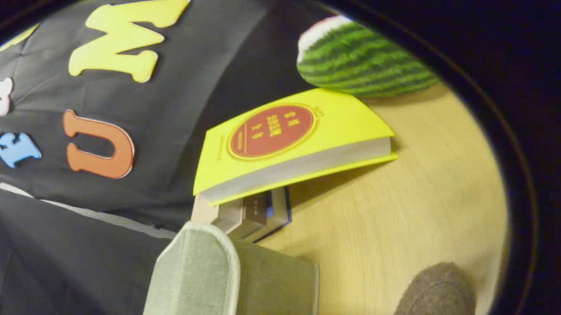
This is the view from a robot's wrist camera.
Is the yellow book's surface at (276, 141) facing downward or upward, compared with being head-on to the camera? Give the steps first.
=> Normal (right, down, forward): (-0.38, -0.66, -0.65)
Result: up
